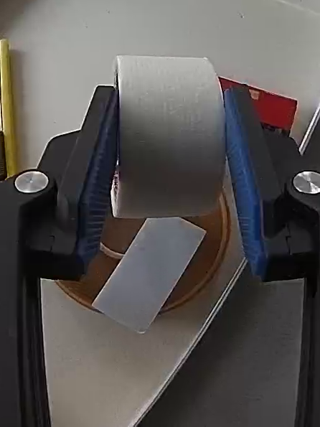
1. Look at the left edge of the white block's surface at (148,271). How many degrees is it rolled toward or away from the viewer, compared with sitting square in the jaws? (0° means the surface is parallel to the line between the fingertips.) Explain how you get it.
Normal (right, down, forward): [-0.06, -0.10, -0.99]
Line between the fingertips: [1.00, 0.01, -0.02]
Result: away by 2°
